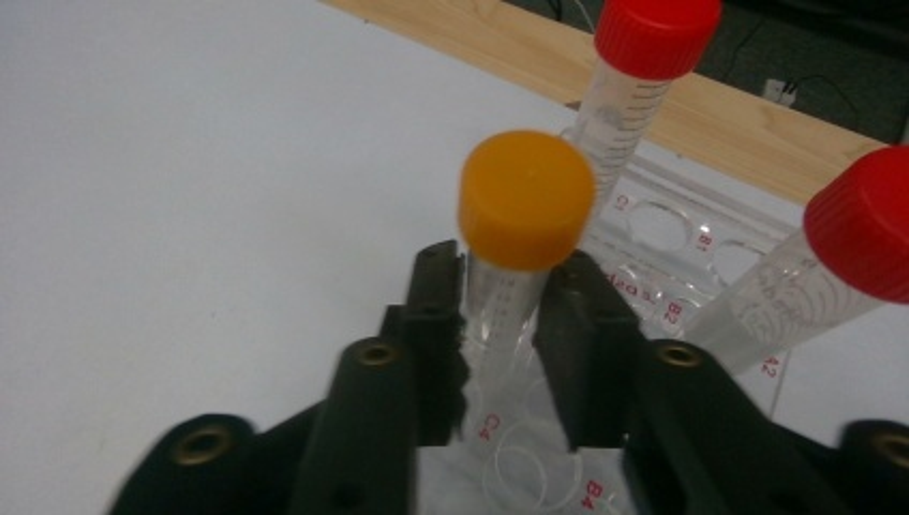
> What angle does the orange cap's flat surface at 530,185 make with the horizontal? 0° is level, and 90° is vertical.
6 deg.
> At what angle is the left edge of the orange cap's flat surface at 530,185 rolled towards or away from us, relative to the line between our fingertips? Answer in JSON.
{"direction": "none", "degrees": 0}
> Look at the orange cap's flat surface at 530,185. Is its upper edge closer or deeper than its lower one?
Deeper.
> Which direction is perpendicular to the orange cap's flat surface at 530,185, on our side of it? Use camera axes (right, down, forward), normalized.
[0.02, -0.43, -0.90]
